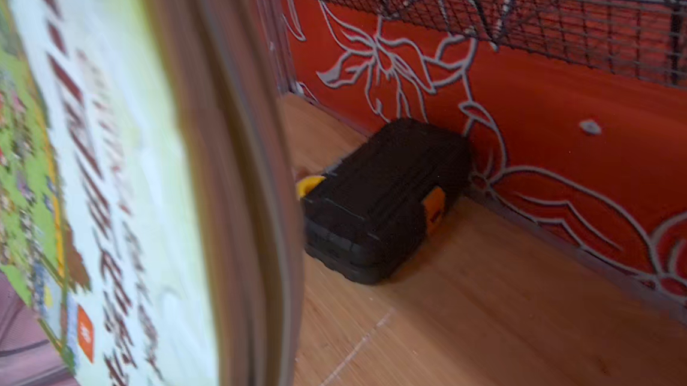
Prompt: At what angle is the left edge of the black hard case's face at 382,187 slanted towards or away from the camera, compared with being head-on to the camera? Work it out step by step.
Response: Normal (right, down, forward): x=-0.14, y=-0.75, z=-0.65
Result: away by 7°

